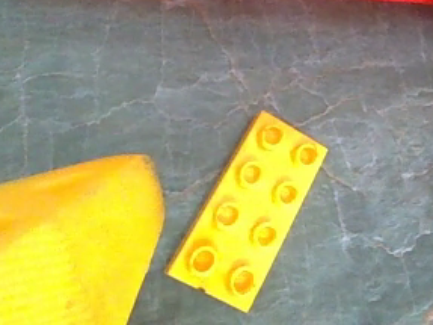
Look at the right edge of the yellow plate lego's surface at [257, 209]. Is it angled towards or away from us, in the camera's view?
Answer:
away from us
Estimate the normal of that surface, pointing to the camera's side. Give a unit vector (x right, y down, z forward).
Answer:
x=0.18, y=-0.10, z=-0.98
